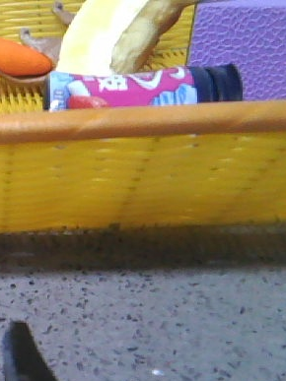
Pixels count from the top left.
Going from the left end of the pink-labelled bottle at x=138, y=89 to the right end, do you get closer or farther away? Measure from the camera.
Farther away

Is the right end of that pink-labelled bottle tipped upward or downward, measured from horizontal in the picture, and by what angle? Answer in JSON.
{"direction": "up", "degrees": 4}

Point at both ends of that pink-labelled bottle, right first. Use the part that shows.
x=243, y=82 and x=44, y=96

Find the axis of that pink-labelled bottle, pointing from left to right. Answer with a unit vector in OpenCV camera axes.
(0.98, -0.04, 0.22)

